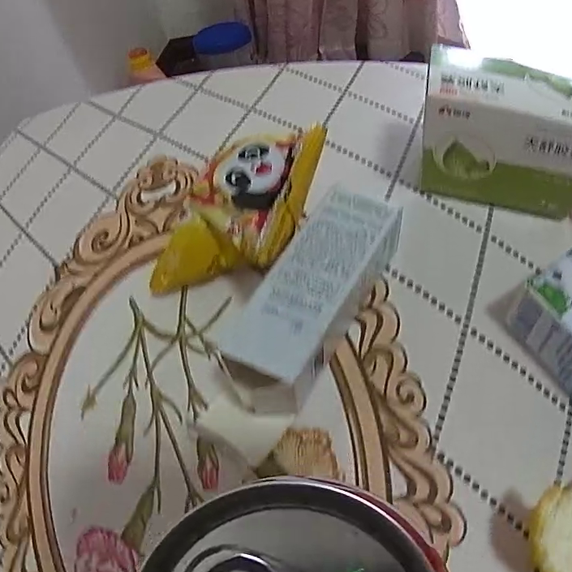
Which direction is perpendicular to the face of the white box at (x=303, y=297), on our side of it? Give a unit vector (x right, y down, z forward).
[-0.11, -0.58, -0.81]
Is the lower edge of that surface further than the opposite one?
No
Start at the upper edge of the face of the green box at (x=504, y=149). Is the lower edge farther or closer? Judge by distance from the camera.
Farther
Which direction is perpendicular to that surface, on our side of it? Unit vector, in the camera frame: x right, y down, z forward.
[-0.21, 0.81, -0.56]
